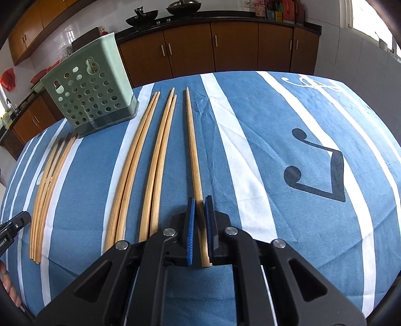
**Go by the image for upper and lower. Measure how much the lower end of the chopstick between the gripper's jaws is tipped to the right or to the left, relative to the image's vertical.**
to the right by 6°

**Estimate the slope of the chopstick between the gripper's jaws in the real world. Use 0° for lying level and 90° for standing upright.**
1°

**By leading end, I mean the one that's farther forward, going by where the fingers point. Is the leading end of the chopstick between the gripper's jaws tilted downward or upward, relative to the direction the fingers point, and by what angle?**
upward by 37°

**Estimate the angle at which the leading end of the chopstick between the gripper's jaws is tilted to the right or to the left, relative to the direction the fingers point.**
to the left by 8°

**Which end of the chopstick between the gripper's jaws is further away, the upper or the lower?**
the upper end

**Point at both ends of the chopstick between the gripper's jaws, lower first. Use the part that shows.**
(206, 267) and (187, 87)

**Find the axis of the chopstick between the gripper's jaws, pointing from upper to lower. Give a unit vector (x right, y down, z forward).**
x=0.11, y=0.78, z=-0.62

